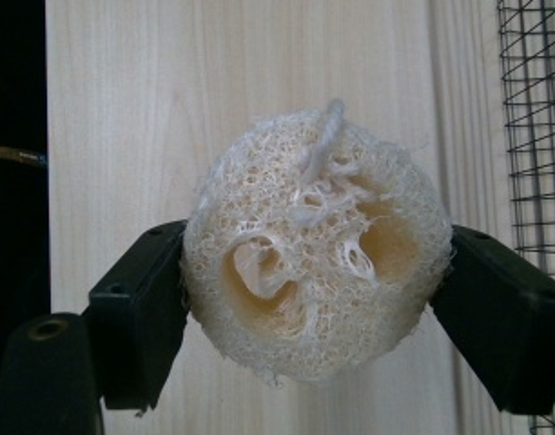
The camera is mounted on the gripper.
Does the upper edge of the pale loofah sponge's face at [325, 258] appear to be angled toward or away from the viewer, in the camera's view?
toward
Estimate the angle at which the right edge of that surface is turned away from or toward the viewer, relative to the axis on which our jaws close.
2 degrees away
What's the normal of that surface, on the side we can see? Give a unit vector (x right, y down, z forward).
[0.05, 0.15, -0.99]
